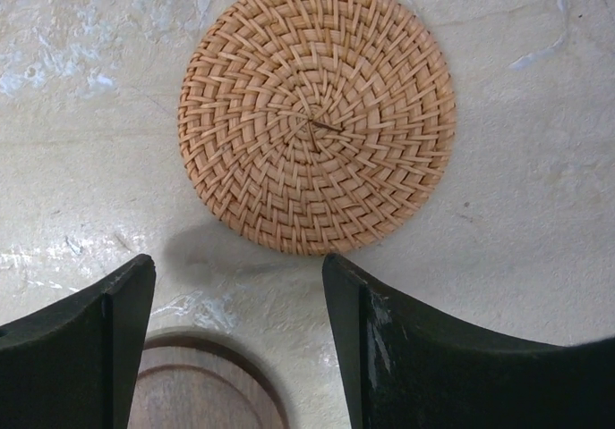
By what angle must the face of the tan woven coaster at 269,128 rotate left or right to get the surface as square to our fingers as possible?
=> Turn it 9° right.
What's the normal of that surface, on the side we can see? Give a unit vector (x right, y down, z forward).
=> x=0.05, y=0.13, z=-0.99
